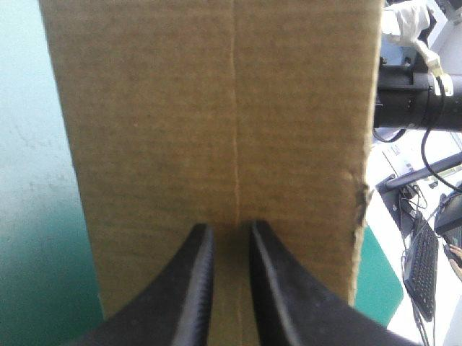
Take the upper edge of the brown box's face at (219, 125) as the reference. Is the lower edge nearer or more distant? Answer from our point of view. More distant
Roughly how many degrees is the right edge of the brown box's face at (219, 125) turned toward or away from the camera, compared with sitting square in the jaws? Toward the camera by 14 degrees
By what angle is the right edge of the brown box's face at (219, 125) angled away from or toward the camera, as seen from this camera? Toward the camera by 15 degrees
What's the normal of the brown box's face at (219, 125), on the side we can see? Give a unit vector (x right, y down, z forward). x=-0.22, y=0.36, z=-0.91
